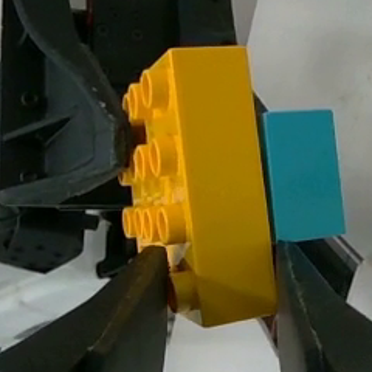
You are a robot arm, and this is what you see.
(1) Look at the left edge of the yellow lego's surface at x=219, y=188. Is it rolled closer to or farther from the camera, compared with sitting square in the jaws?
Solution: closer
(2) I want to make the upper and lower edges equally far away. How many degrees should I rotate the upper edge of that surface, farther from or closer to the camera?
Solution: turn it closer to the camera by 2 degrees
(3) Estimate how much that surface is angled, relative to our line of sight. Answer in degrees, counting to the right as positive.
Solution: 13
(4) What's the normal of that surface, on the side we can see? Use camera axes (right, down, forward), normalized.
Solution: x=0.17, y=-0.04, z=-0.98
